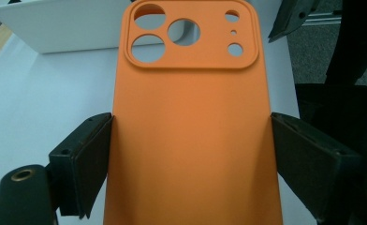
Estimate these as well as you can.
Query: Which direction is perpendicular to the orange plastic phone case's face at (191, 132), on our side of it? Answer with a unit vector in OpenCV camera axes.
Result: (0.06, -0.26, -0.96)
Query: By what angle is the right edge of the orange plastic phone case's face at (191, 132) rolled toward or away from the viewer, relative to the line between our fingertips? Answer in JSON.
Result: {"direction": "toward", "degrees": 1}
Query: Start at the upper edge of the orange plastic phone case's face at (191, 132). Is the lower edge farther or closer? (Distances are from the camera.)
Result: Closer
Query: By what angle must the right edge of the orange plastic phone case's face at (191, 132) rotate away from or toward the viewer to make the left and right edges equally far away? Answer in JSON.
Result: {"turn": "toward", "degrees": 6}
